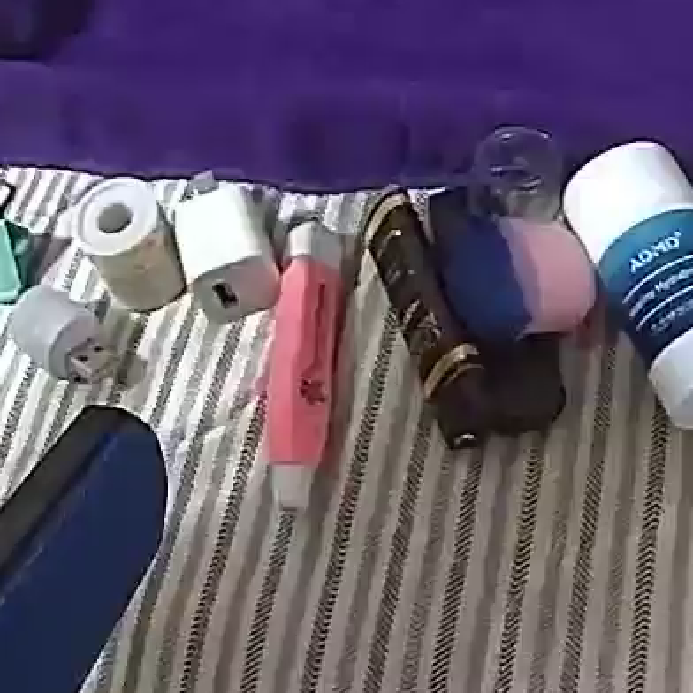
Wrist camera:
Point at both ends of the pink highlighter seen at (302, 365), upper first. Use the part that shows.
(319, 221) and (289, 508)
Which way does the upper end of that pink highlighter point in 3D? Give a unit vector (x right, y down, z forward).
[0.09, -0.89, 0.45]
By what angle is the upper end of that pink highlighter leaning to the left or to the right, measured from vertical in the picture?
right by 6°
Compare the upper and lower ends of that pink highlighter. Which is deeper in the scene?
upper
